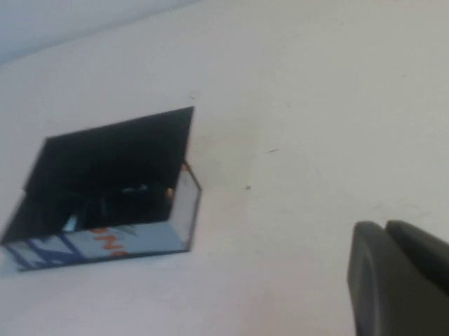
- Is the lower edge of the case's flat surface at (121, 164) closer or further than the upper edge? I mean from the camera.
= Closer.
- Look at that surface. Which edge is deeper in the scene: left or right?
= Left.
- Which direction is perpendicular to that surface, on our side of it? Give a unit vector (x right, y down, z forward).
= (-0.38, -0.60, -0.70)
